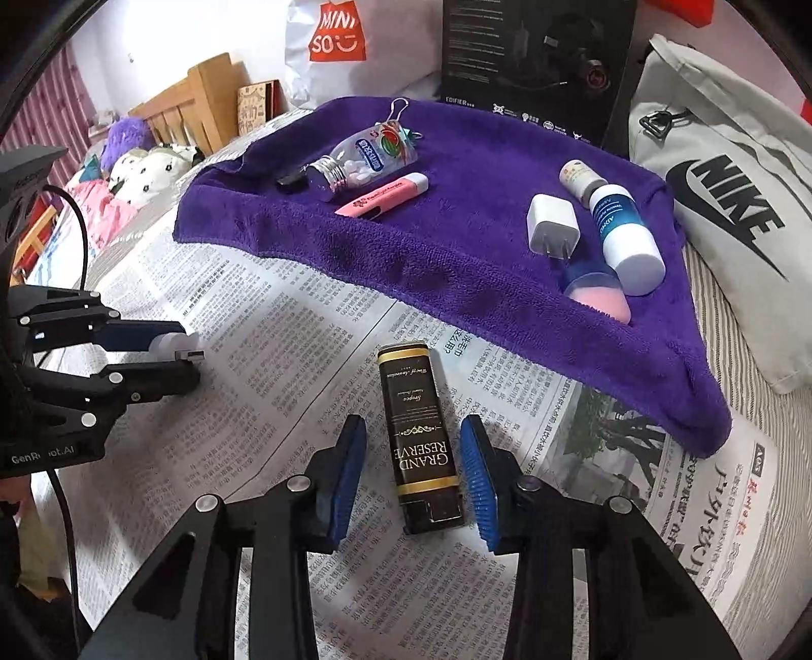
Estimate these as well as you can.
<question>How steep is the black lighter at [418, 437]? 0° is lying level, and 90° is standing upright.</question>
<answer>1°</answer>
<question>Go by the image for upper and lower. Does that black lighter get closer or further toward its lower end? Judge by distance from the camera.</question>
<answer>closer</answer>
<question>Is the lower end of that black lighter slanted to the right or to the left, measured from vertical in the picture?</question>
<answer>to the right</answer>
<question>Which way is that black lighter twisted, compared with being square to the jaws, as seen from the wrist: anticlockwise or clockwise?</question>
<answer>anticlockwise</answer>
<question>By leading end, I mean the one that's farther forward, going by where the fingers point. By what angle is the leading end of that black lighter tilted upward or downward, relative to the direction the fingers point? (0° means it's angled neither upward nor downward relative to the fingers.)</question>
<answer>upward by 45°</answer>
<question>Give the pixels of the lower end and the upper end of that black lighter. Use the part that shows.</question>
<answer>[438, 529] and [399, 344]</answer>
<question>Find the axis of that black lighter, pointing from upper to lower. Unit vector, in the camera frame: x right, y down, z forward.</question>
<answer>(0.18, 0.82, -0.54)</answer>
